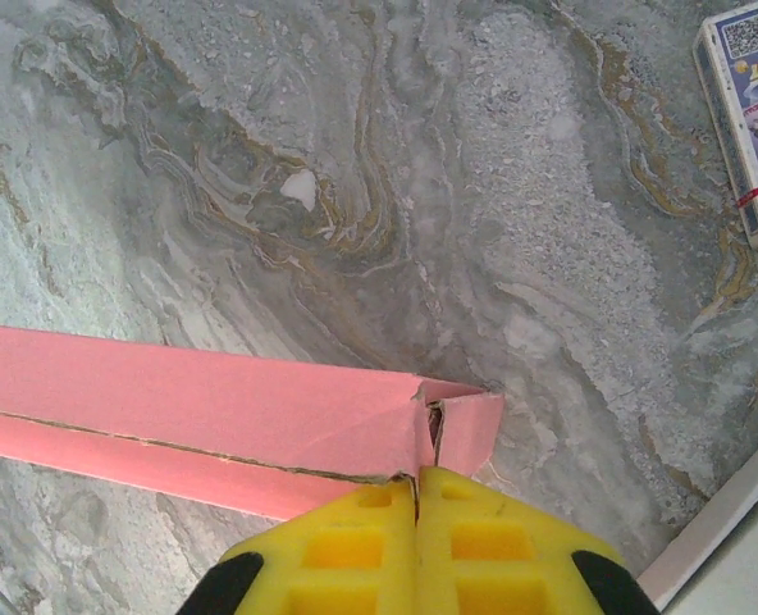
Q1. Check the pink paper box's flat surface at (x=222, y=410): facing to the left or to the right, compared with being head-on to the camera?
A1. to the left

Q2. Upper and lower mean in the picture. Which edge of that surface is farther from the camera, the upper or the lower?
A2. the upper edge

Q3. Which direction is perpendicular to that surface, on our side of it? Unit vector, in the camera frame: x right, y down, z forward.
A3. x=-0.27, y=-0.67, z=-0.69

